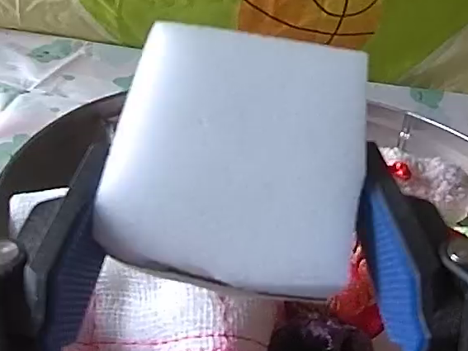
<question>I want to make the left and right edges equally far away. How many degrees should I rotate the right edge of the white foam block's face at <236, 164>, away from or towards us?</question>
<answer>Turn it towards us by 4 degrees</answer>
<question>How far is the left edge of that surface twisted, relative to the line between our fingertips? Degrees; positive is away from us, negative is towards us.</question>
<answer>-2</answer>
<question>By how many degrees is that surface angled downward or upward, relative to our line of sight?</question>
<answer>Up by 20 degrees</answer>
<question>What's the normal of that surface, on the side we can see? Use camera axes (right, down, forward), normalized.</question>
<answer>[0.05, -0.32, -0.94]</answer>
